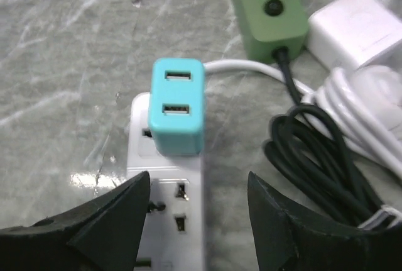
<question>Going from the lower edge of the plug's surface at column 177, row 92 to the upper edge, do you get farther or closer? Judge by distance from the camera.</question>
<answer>Farther</answer>
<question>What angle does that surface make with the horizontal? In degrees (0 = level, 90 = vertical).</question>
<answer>4°</answer>
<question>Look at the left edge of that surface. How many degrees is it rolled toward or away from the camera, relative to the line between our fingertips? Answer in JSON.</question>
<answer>{"direction": "toward", "degrees": 1}</answer>
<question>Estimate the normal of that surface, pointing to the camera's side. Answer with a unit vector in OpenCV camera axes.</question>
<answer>x=-0.02, y=-0.36, z=-0.93</answer>
